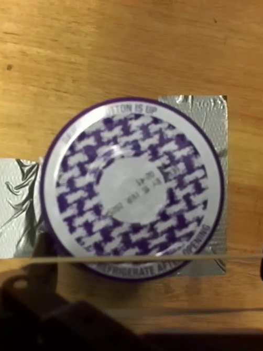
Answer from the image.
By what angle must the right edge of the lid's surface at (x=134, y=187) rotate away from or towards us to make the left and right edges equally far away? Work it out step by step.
Normal (right, down, forward): x=0.11, y=-0.05, z=-0.99
Result: Turn it towards us by 6°.
